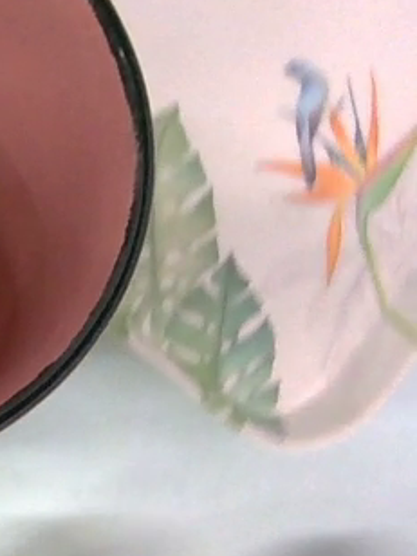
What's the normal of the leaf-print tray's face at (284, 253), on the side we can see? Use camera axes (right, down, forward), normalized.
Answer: [0.58, 0.05, -0.81]
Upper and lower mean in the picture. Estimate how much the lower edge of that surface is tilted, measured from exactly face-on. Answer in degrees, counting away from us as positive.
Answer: 3
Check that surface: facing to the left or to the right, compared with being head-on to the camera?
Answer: Right.
